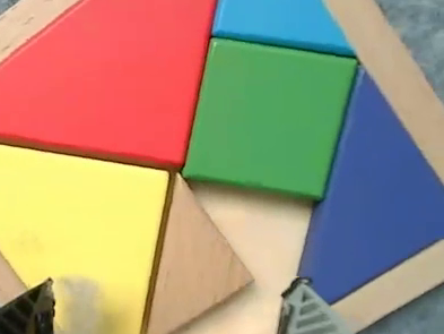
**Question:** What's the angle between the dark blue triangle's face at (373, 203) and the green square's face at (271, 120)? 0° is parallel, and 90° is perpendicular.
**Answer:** 1°

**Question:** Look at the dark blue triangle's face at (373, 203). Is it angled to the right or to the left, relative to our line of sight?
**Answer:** Right

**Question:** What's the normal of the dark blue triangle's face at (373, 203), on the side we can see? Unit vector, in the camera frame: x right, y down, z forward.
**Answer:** (0.17, 0.03, -0.99)

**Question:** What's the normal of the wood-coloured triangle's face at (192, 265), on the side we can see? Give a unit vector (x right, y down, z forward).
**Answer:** (0.15, 0.05, -0.99)

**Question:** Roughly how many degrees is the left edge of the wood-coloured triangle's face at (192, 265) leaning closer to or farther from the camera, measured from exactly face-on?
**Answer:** Closer by 5°

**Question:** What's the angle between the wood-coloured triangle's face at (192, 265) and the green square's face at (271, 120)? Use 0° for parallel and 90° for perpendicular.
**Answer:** 2°

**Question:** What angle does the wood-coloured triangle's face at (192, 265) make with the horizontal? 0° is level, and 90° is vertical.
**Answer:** 1°

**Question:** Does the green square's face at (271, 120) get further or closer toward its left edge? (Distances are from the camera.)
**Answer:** Closer

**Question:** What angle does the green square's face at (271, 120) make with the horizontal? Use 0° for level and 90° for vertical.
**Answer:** 2°

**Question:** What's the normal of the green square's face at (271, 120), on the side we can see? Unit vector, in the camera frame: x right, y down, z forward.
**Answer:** (0.18, 0.02, -0.98)

